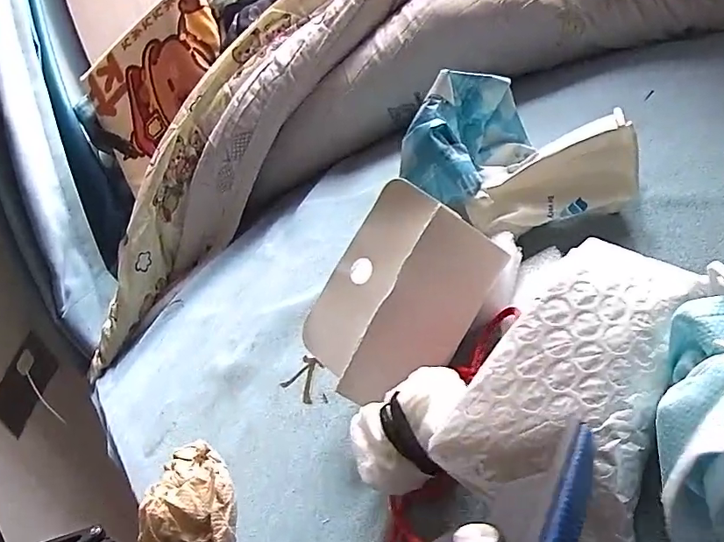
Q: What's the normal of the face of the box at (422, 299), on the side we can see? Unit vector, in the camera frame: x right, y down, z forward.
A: [0.05, 0.04, -1.00]
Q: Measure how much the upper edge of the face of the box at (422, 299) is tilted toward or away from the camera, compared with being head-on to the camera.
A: Toward by 5°
